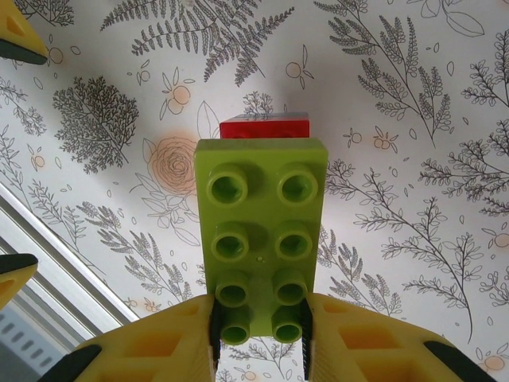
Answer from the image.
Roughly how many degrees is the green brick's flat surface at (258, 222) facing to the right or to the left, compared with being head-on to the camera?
To the right by 1 deg.
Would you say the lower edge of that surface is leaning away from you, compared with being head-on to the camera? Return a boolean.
True
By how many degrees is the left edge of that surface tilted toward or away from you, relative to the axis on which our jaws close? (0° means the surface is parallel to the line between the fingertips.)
0 deg.
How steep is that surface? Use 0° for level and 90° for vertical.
10 deg.
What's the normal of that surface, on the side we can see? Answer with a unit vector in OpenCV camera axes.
x=0.00, y=0.41, z=-0.91
